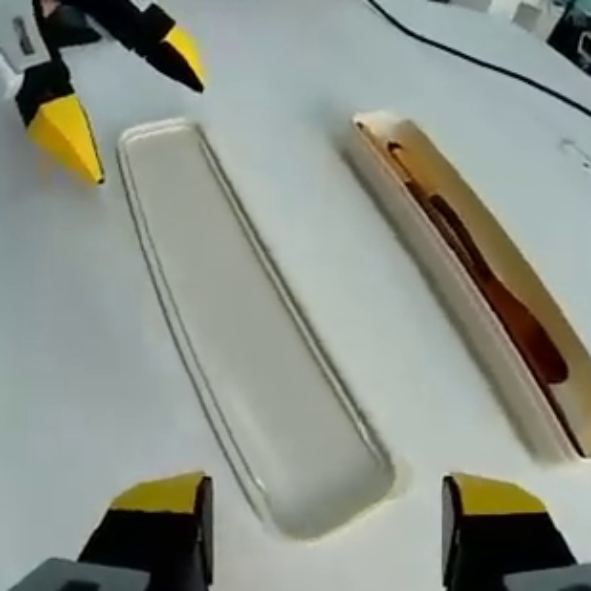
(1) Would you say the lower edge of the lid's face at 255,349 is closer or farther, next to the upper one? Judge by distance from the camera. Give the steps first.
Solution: Normal (right, down, forward): (0.16, -0.54, -0.83)
Result: closer
